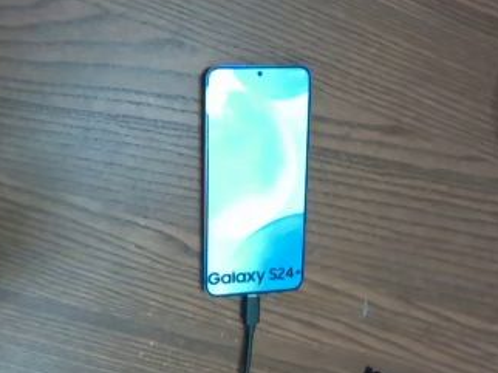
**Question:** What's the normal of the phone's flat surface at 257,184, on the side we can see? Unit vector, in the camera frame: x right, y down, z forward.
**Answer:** x=0.44, y=0.10, z=-0.89

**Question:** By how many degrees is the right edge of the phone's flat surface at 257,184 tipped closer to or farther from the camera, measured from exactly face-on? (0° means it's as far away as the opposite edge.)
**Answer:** 27° farther from the camera

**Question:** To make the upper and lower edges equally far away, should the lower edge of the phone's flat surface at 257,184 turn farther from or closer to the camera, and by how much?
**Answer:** turn it 6° closer to the camera

